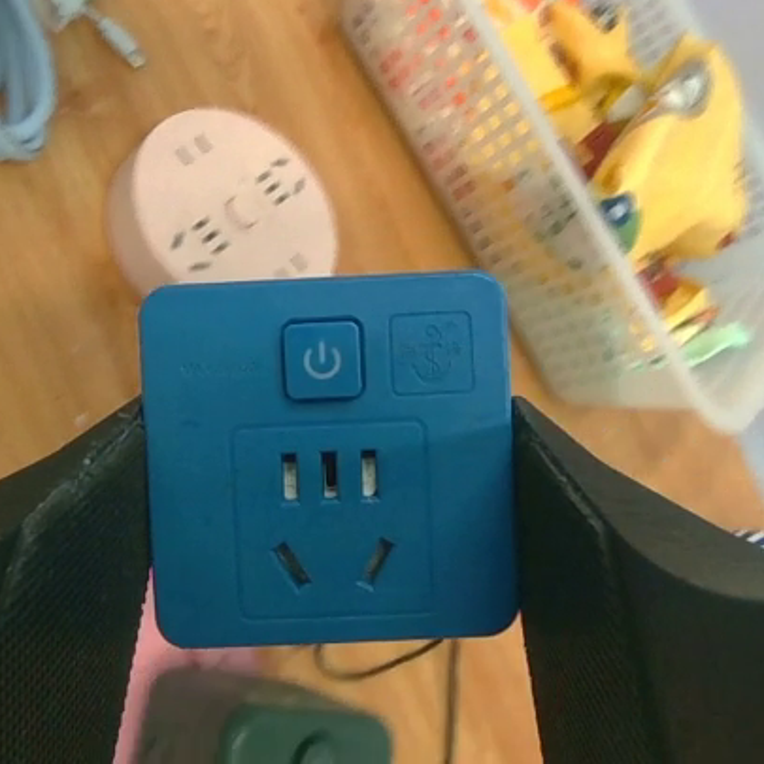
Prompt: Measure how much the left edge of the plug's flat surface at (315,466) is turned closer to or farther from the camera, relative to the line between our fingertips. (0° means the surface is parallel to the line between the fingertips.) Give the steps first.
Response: Normal (right, down, forward): x=-0.01, y=-0.01, z=-1.00
Line between the fingertips: x=1.00, y=0.00, z=0.01
Result: 2° farther

